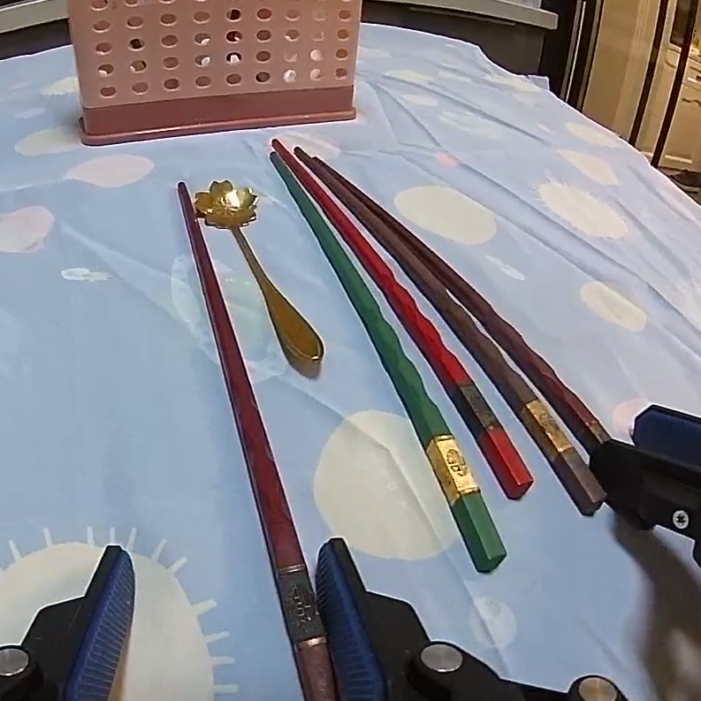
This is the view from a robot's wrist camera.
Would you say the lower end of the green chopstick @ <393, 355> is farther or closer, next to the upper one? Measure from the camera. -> closer
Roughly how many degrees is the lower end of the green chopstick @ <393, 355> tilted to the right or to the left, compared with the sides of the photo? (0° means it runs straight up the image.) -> right by 28 degrees
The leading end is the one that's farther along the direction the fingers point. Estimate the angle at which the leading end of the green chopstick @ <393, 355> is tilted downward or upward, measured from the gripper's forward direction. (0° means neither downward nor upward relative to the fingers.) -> up by 34 degrees
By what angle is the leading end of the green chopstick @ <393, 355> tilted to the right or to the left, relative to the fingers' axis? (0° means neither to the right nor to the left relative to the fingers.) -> left by 11 degrees
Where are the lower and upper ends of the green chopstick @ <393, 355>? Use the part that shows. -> <495, 569> and <271, 152>
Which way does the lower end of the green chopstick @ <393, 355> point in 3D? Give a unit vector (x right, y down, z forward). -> x=0.32, y=0.67, z=-0.67
